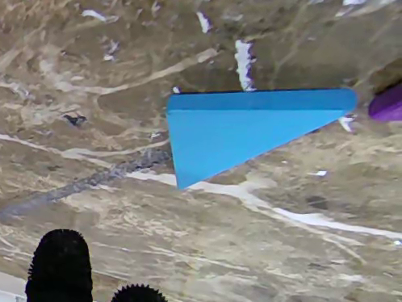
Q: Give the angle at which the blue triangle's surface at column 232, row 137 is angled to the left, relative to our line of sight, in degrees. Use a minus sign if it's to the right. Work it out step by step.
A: Normal (right, down, forward): x=-0.09, y=0.78, z=-0.62
Result: 5
